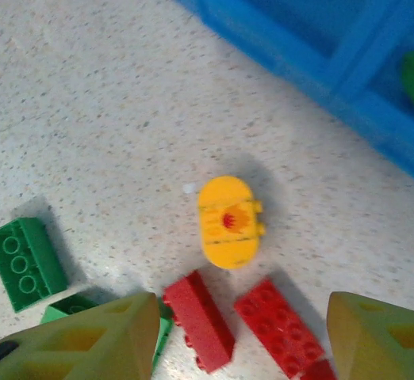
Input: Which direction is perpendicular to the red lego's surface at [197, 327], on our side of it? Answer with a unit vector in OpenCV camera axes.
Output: x=-0.21, y=-0.07, z=-0.97
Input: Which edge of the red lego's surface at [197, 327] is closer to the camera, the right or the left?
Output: Right.
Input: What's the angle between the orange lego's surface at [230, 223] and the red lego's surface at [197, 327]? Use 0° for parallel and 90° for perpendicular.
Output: 3°.
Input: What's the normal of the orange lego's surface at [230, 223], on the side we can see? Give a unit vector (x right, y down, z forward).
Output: x=-0.18, y=-0.10, z=-0.98
